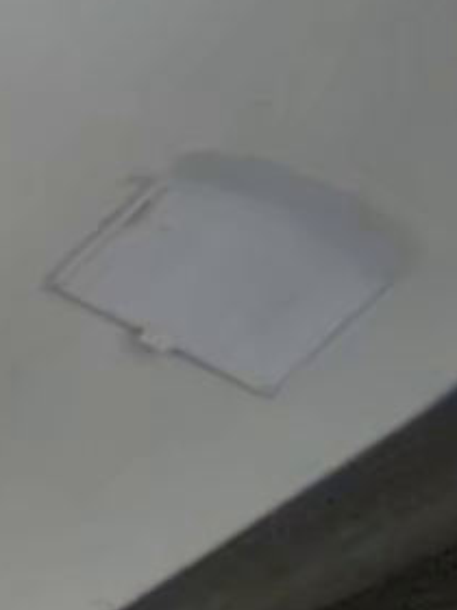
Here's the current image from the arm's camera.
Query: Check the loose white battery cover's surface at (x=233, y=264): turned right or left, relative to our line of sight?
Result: Right
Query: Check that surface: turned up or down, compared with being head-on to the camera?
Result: Up
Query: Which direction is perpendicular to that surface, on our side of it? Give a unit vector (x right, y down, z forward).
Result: (0.29, -0.62, -0.73)
